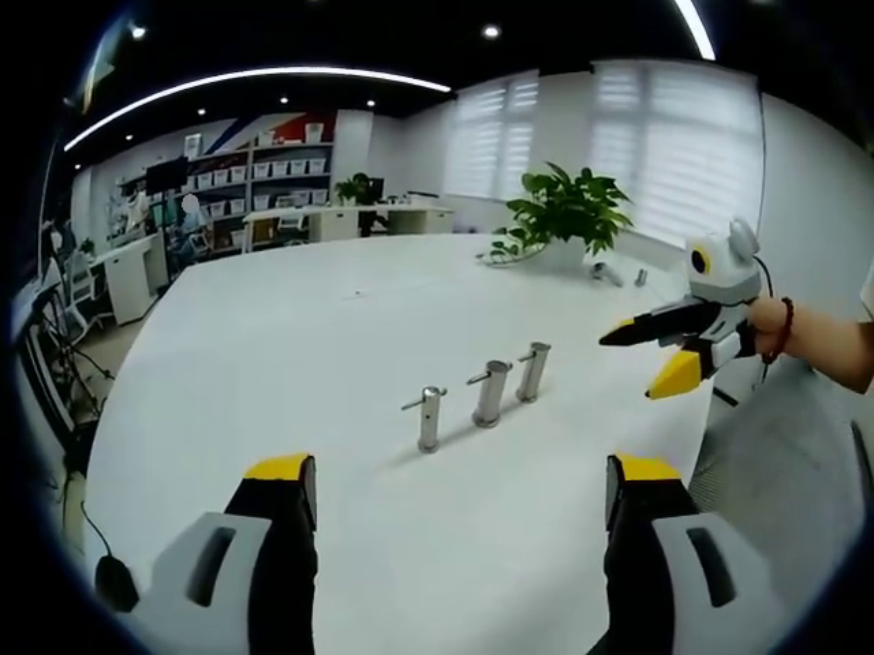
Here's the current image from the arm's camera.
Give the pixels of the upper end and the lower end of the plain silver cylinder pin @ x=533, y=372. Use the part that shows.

x=540, y=342 and x=525, y=402

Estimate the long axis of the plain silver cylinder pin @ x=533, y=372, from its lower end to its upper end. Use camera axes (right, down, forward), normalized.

x=0.06, y=-0.91, z=-0.41

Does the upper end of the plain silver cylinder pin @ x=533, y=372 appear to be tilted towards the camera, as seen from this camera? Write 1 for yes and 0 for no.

1

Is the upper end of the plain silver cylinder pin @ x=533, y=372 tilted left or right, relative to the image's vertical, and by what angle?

Right by 14 degrees

